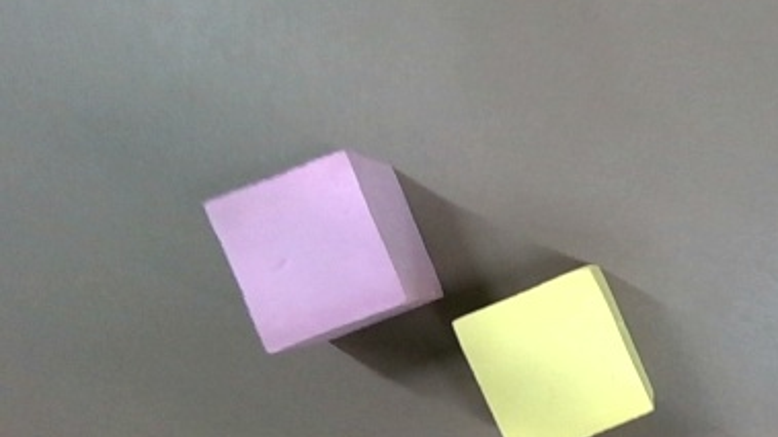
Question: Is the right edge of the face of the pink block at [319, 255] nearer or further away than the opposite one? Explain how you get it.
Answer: Normal (right, down, forward): (-0.29, -0.08, -0.95)
Result: Nearer

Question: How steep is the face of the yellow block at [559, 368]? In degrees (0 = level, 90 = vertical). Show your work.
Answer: Normal (right, down, forward): (-0.32, -0.08, -0.94)
Up: (-0.31, -0.07, -0.95)
Result: 1 degree

